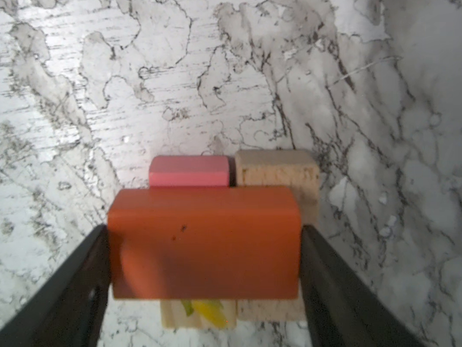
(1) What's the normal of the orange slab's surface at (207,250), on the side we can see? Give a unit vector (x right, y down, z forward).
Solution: (0.07, 0.44, -0.89)
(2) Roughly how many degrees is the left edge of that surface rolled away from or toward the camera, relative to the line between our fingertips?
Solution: 1 deg away from the camera
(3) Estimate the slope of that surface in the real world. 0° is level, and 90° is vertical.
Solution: 1 deg
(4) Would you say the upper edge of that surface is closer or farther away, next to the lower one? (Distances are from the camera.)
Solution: Closer
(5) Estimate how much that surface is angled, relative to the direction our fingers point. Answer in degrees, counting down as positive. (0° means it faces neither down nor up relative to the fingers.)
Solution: -17
